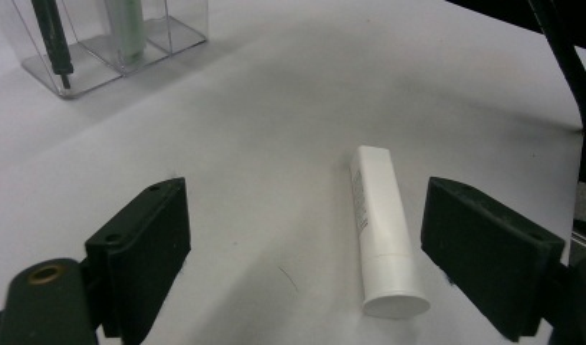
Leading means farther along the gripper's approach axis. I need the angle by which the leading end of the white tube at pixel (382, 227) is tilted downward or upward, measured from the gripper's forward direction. up by 29 degrees
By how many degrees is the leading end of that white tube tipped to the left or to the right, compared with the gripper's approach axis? right by 5 degrees
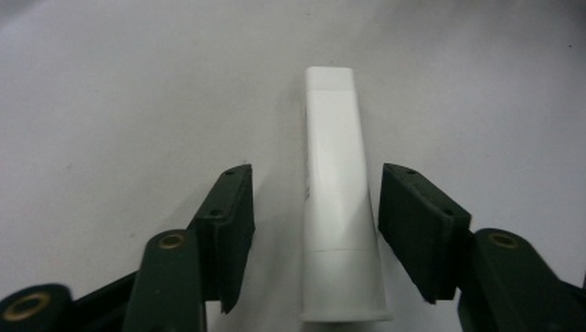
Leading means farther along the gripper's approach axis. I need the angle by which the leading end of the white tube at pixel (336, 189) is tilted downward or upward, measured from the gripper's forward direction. up by 45 degrees
